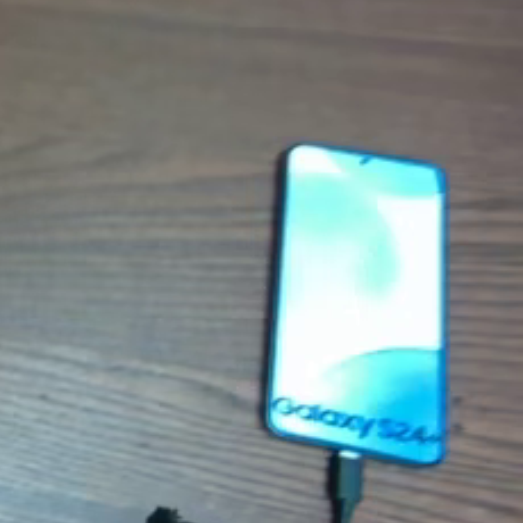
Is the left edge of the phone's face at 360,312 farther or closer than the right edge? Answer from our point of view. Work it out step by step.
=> Normal (right, down, forward): x=0.41, y=-0.36, z=-0.84
Result: Closer
